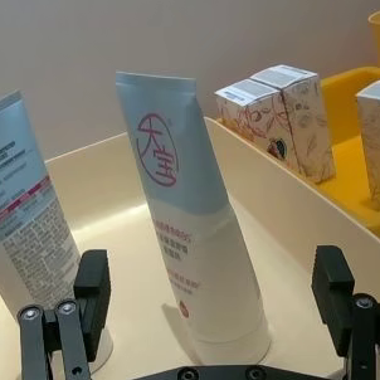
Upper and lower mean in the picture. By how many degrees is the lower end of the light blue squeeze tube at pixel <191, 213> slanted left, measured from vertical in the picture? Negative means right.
-18
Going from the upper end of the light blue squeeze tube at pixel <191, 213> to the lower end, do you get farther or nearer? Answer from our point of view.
Farther
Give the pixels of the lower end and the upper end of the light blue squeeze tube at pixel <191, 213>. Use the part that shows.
<240, 367> and <144, 65>
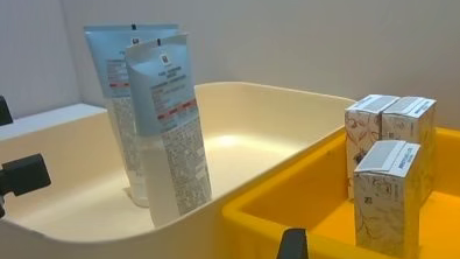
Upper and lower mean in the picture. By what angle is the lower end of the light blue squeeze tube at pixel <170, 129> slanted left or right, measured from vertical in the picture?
7 degrees right
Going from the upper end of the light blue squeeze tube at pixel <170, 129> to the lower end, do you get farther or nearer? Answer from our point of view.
Farther
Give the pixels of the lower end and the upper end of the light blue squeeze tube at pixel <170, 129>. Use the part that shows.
<181, 222> and <159, 34>
